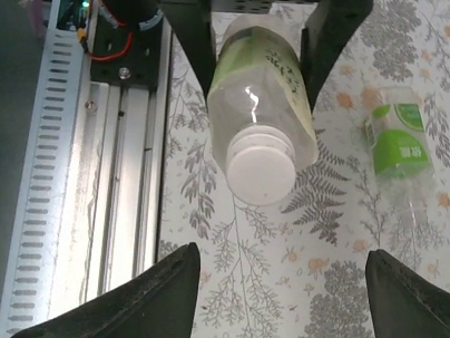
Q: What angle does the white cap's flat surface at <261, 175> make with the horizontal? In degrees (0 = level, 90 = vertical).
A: 45°.
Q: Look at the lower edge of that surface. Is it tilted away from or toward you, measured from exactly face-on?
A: Away.
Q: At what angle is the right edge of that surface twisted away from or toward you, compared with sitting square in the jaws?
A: Away by 6°.
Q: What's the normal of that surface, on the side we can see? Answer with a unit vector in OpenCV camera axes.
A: (-0.02, 0.39, -0.92)
